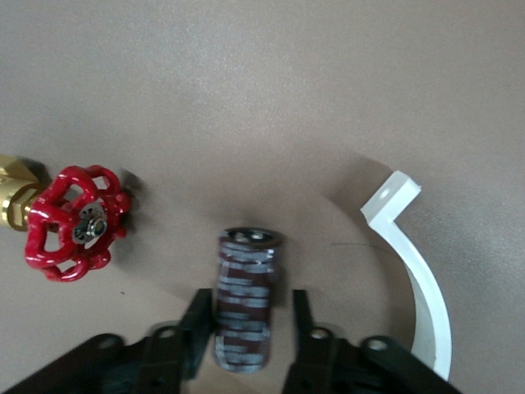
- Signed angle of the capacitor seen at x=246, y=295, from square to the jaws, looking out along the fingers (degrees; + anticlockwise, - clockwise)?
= -8
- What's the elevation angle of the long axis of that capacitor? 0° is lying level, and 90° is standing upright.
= 4°
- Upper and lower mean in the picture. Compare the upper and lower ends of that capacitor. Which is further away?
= lower
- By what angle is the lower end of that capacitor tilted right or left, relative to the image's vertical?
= left by 7°
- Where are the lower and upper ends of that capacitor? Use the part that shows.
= x=237, y=372 and x=254, y=227
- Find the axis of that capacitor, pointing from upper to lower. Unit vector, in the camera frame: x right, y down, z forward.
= x=-0.12, y=0.99, z=0.11
